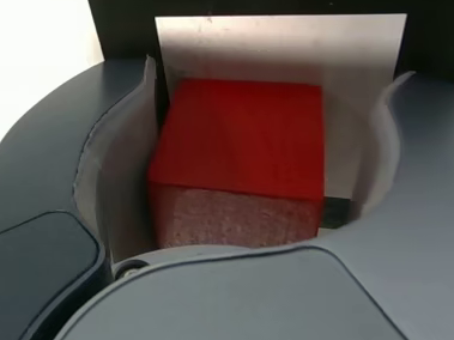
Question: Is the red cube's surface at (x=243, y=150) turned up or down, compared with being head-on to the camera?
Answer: up

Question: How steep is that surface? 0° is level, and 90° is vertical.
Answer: 85°

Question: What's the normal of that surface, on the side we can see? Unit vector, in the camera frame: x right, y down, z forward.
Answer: x=-0.02, y=-0.58, z=-0.81

